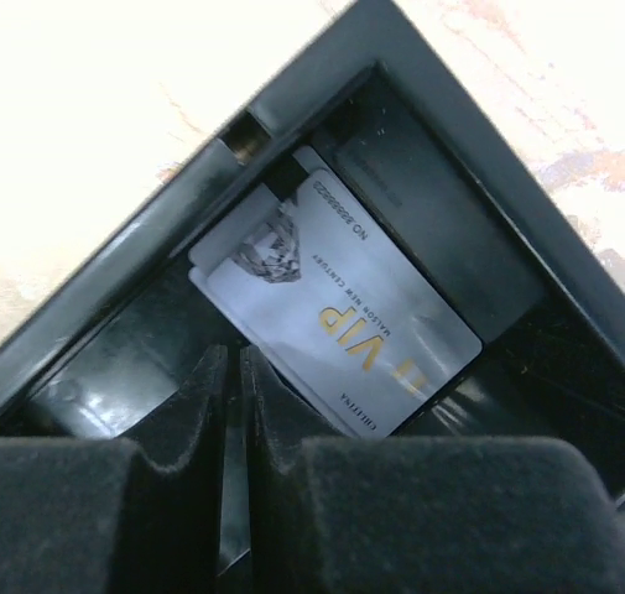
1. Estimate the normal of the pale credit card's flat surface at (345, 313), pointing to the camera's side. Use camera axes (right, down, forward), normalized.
[0.15, 0.17, -0.97]
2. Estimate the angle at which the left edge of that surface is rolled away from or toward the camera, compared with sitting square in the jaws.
0°
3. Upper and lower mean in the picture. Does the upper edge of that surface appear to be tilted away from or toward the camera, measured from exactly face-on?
toward
